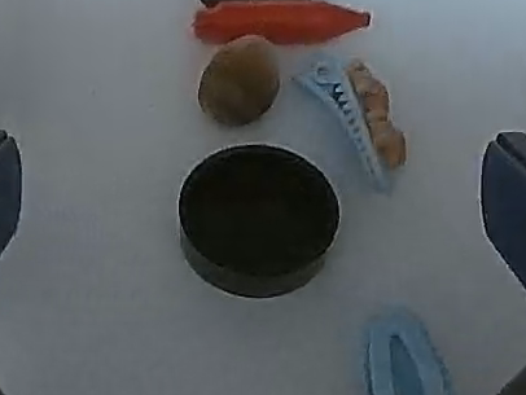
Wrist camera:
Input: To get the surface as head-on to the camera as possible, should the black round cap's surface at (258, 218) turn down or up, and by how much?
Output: Turn it 31° down.
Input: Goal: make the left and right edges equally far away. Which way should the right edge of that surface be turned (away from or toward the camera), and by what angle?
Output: Turn it 5° toward the camera.
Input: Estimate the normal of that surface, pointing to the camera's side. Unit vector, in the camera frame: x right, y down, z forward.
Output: x=0.09, y=-0.53, z=-0.85
